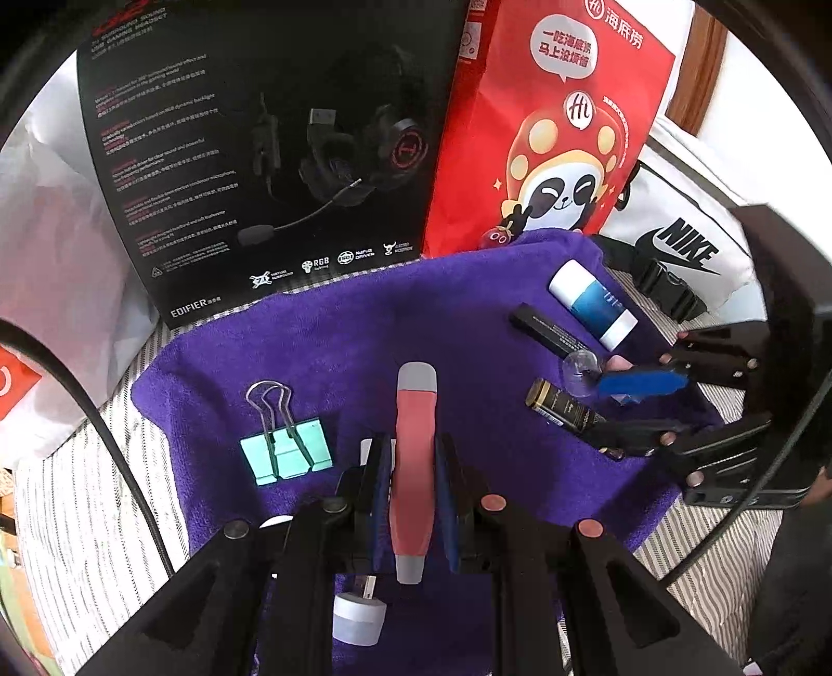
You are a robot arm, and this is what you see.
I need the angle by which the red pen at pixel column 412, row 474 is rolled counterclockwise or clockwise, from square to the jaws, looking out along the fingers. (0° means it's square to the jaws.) 3 deg clockwise
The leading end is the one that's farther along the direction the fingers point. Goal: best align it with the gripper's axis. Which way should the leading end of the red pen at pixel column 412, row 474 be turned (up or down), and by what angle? turn it 48 deg down
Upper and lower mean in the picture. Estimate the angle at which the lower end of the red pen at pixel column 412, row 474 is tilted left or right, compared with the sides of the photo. 2 deg left
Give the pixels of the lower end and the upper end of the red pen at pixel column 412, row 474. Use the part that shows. column 408, row 584 and column 415, row 361
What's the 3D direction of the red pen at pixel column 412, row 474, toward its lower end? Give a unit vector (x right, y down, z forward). [-0.03, 0.86, -0.51]
